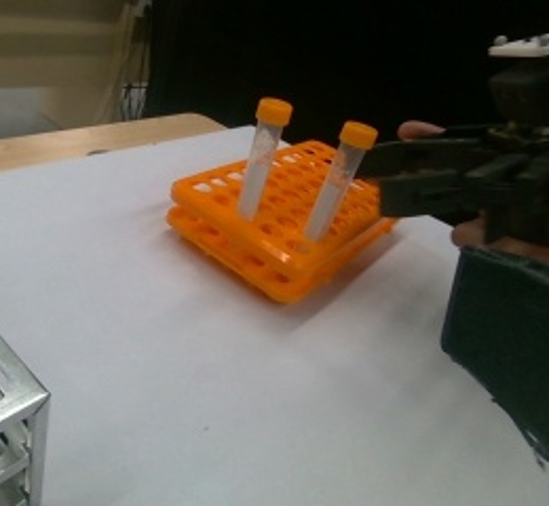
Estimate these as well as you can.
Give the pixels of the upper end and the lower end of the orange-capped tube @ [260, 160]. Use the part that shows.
[278, 99] and [243, 217]
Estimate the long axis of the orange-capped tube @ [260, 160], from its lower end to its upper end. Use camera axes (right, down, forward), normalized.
x=0.28, y=-0.82, z=-0.50
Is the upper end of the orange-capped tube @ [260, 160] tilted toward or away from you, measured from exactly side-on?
toward me
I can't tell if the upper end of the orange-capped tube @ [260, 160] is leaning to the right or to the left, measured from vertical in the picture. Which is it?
to the right
